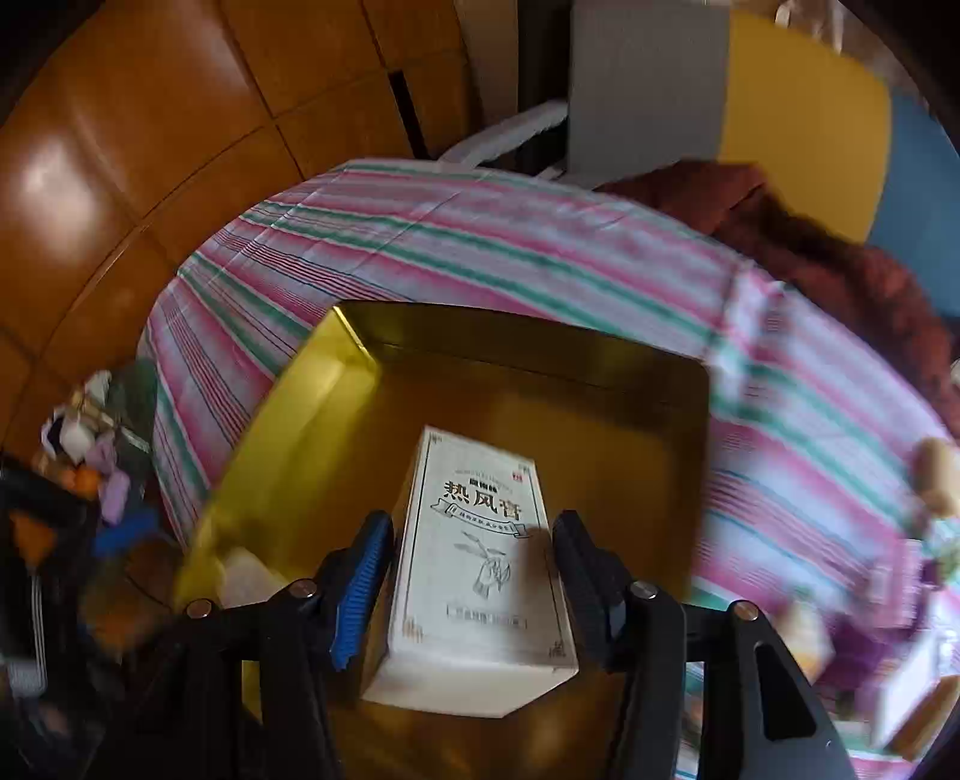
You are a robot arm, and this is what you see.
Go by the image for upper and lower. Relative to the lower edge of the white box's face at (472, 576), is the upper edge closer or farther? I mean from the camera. Farther.
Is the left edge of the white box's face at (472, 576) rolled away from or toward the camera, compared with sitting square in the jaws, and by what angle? 19° toward.
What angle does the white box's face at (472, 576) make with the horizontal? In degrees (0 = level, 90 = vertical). 45°.
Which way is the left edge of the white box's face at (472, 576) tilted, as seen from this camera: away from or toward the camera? Toward.
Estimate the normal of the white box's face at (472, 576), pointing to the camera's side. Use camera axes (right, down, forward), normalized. [0.33, -0.87, -0.36]
